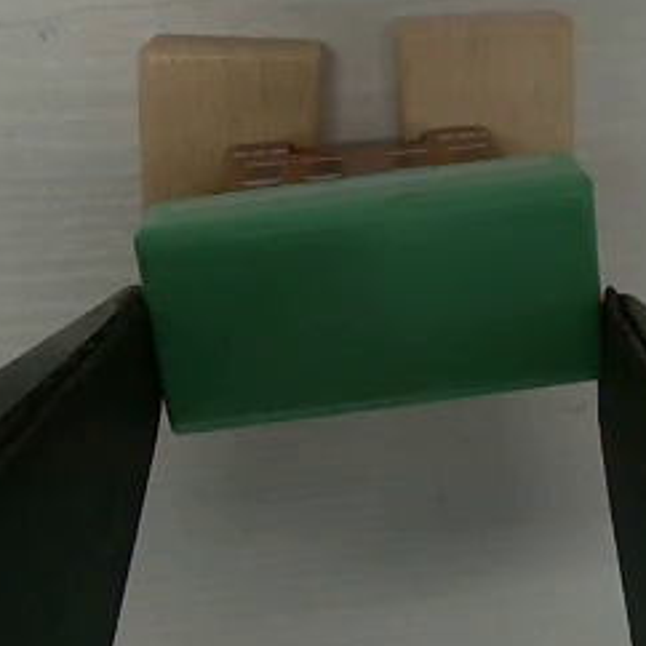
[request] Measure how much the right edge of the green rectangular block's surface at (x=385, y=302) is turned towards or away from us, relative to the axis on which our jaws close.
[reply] Away by 4°
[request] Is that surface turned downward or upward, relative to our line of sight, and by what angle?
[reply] Down by 19°
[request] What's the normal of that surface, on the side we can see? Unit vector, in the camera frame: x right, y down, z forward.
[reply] (-0.03, 0.35, -0.94)
